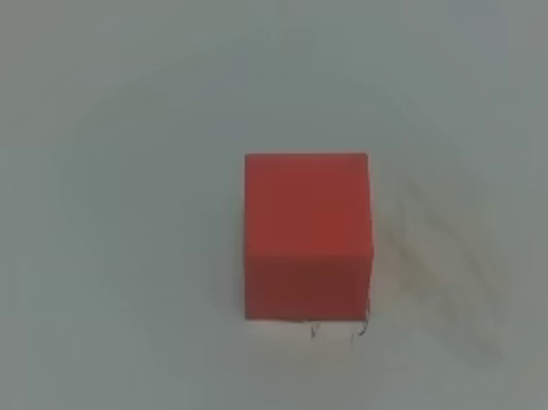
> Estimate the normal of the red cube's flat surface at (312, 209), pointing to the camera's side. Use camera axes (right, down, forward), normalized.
x=-0.03, y=-0.54, z=-0.84
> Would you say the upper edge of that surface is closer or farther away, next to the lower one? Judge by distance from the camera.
farther away
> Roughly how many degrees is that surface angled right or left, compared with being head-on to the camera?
0°
